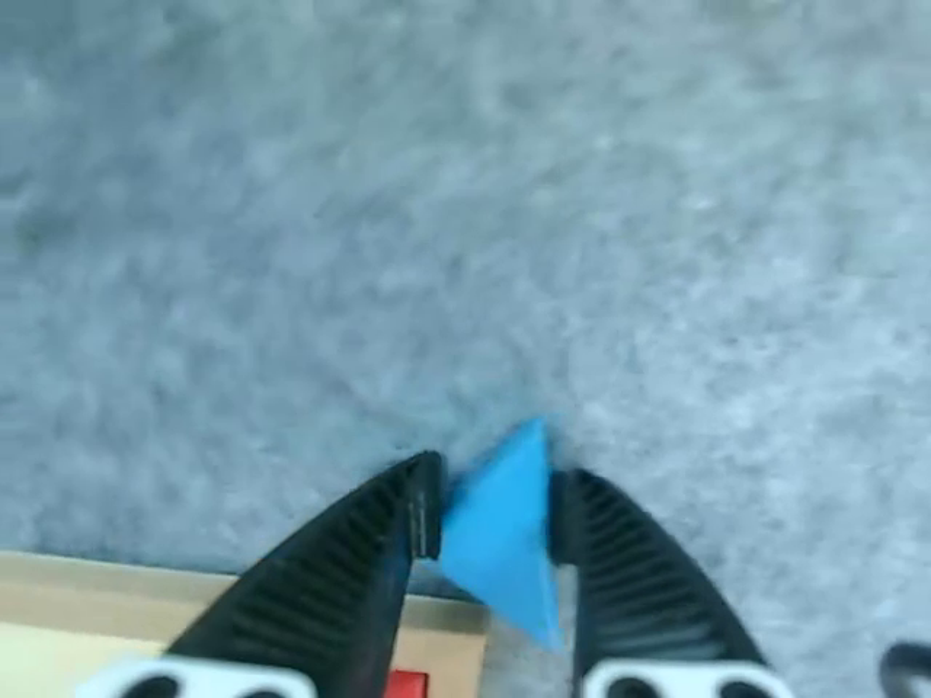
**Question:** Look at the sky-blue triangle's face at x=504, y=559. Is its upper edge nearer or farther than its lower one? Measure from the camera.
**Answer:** nearer

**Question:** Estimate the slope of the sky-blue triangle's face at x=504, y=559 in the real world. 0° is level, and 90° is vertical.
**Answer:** 1°

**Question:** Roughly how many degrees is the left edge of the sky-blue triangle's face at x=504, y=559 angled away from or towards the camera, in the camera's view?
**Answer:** 1° away from the camera

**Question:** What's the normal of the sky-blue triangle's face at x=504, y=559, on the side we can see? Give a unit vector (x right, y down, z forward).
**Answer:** (-0.06, 0.31, -0.95)

